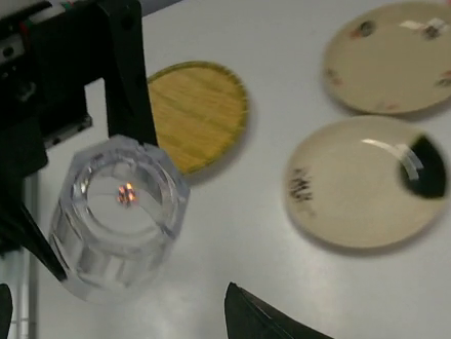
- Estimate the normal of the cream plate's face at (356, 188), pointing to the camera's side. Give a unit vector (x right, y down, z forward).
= [-0.17, -0.50, -0.85]
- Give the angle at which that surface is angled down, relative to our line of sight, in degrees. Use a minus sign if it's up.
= -27
